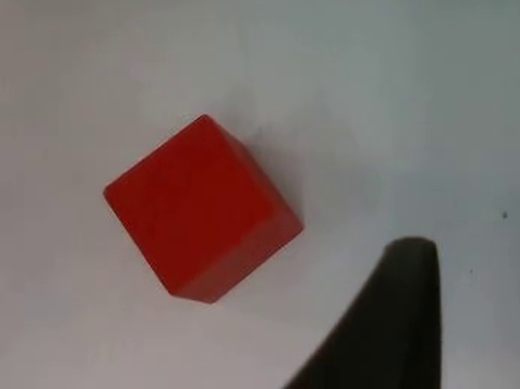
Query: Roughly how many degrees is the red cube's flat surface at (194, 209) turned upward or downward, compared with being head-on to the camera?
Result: 11° up
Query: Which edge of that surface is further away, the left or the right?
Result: left
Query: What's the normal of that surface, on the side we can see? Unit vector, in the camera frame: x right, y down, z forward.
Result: [-0.24, -0.19, -0.95]
